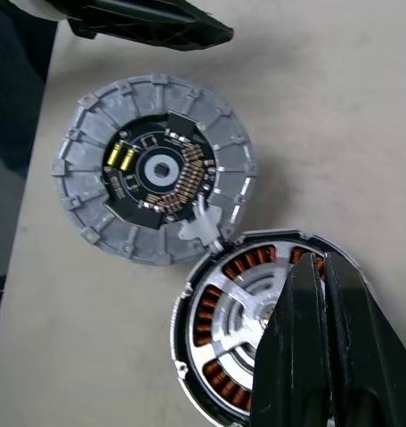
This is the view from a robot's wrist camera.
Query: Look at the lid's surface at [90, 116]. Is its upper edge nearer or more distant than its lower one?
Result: more distant
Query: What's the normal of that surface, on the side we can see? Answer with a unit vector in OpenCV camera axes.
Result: [0.00, -0.08, -1.00]
